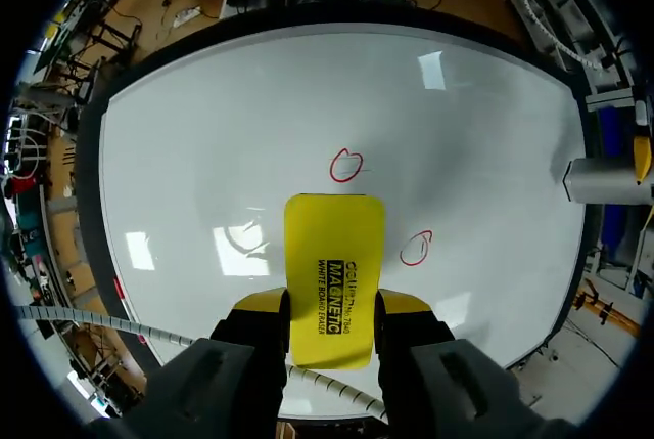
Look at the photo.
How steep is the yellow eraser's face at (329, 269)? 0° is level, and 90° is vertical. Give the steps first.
Normal (right, down, forward): x=-0.02, y=0.05, z=-1.00
Up: x=-0.01, y=0.20, z=-0.98
Result: 8 degrees
